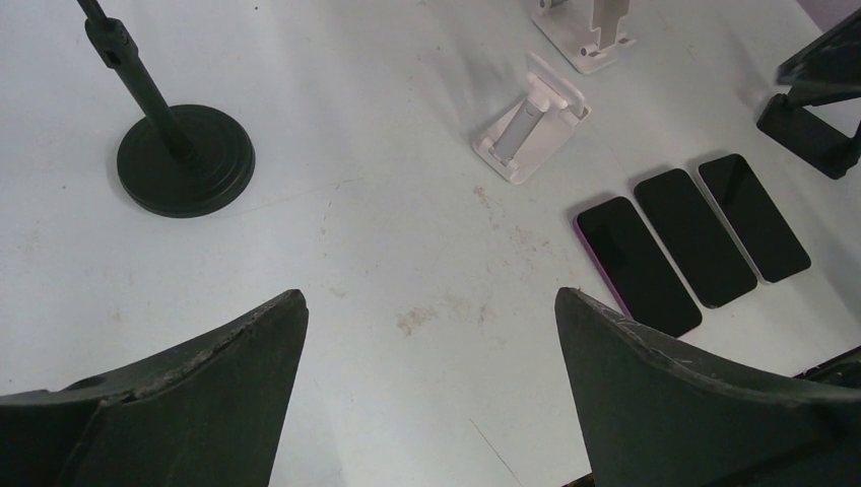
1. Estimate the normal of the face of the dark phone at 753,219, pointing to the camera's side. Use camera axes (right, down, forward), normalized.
(0.14, -0.35, -0.93)
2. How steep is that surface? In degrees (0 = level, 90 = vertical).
1 deg.
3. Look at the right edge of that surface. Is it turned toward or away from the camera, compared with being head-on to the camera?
Away from the camera.
